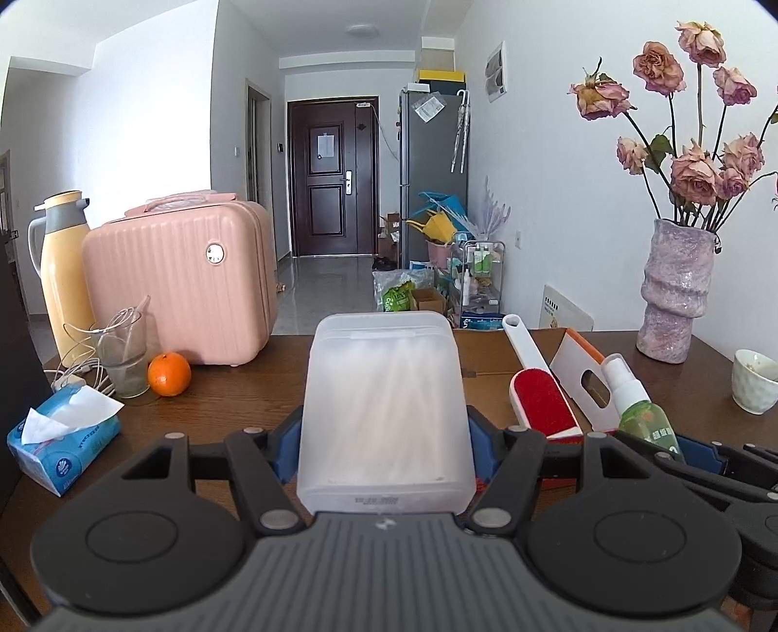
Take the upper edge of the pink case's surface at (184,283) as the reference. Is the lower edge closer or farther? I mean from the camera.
farther

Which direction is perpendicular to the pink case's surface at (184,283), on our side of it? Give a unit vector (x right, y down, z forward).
(0.09, 0.37, -0.92)

